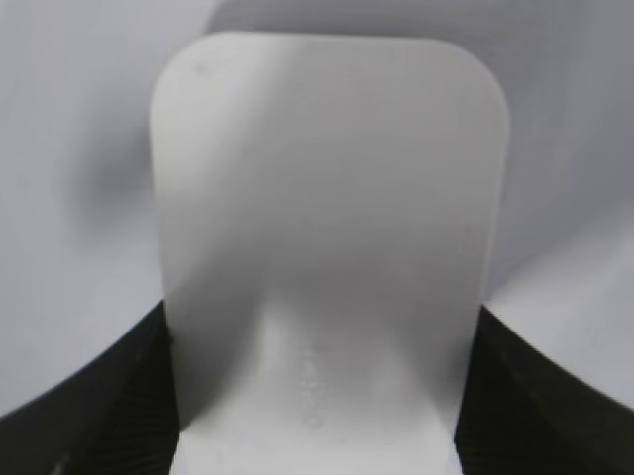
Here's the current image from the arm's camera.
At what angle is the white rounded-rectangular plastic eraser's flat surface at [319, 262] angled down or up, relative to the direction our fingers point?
6 degrees up.
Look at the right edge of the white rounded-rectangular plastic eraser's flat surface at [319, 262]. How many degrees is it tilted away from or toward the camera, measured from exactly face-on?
3 degrees toward the camera.
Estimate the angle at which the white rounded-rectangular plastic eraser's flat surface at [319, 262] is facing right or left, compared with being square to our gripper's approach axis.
4 degrees left.
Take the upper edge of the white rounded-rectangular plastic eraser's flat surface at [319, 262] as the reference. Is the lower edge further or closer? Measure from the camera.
Further.
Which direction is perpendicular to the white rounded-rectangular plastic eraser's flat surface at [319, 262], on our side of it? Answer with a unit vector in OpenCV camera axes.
[-0.05, 0.35, -0.94]
